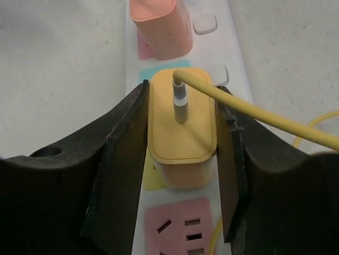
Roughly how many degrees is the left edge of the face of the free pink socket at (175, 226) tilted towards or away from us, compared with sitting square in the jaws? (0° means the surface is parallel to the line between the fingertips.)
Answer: 5° away
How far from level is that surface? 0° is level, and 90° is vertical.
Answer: 9°
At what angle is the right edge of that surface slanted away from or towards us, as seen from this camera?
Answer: 8° towards
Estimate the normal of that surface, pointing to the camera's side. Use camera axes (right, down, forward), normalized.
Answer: (-0.15, -0.31, -0.94)
